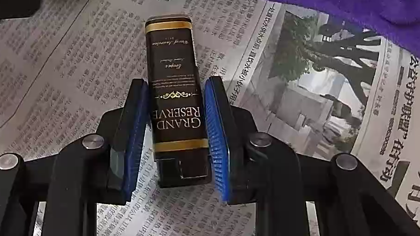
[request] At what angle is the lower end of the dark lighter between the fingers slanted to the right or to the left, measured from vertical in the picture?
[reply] Right by 5°
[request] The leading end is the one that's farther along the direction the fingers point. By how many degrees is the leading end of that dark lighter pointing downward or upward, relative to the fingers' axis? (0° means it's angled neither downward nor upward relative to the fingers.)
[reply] Up by 45°
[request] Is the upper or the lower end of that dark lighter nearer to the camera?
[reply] Lower
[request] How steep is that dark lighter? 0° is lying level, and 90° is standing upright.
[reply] 0°
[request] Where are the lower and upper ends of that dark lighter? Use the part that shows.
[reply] (183, 186) and (170, 15)
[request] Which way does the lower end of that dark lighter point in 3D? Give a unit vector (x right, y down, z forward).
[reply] [0.11, 0.98, -0.15]
